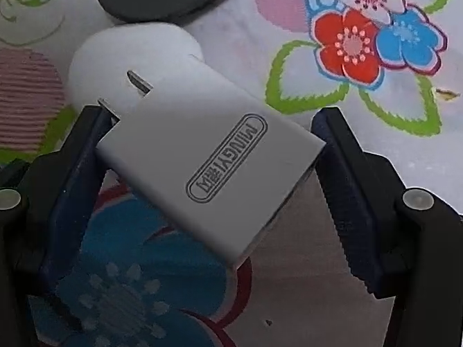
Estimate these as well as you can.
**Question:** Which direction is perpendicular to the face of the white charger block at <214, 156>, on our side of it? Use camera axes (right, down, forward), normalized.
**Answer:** [-0.04, -0.31, -0.95]

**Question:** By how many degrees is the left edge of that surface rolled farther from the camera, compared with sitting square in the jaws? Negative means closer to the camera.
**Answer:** 5

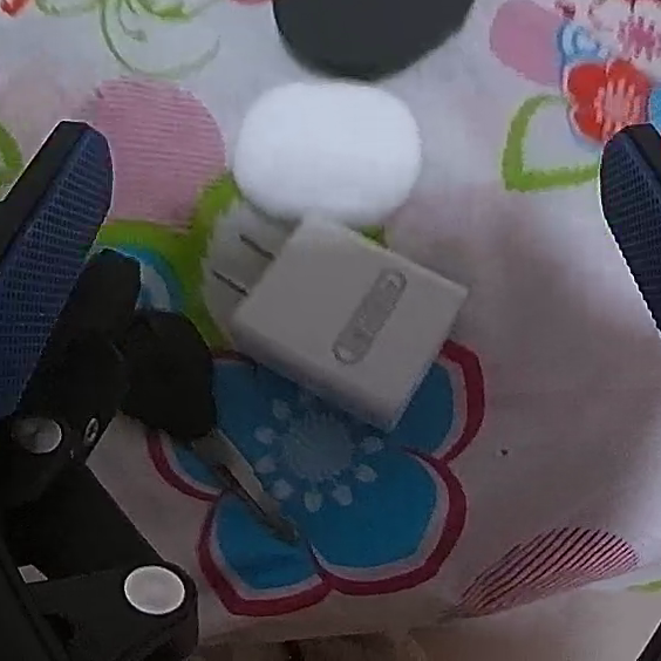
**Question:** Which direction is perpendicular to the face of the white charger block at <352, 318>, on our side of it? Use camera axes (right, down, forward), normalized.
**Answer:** [-0.02, -0.30, -0.95]

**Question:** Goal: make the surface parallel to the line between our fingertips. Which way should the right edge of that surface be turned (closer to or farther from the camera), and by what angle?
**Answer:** 0 deg

